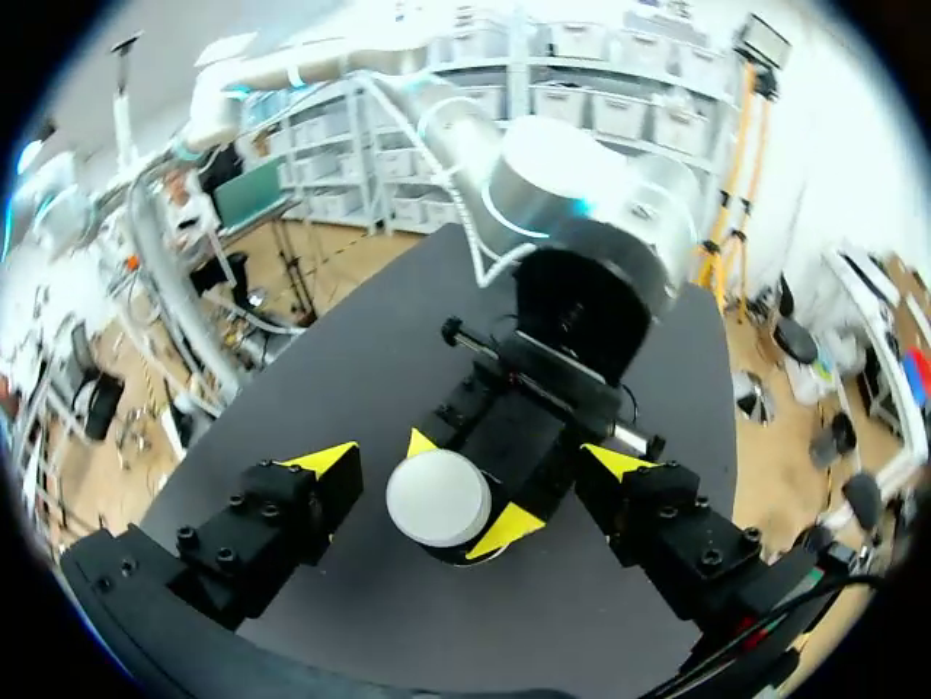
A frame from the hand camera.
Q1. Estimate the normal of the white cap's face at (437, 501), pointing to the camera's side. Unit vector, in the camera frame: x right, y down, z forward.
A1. (-0.07, -0.61, -0.79)

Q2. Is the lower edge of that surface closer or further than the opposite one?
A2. closer

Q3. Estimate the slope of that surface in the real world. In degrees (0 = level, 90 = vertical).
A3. 7°

